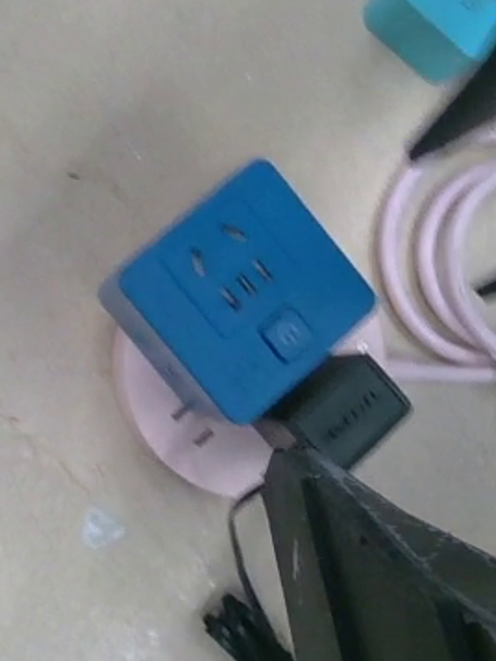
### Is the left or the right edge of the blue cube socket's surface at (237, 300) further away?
The right edge.

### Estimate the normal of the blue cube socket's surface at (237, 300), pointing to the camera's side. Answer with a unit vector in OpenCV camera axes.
[0.27, -0.03, -0.96]

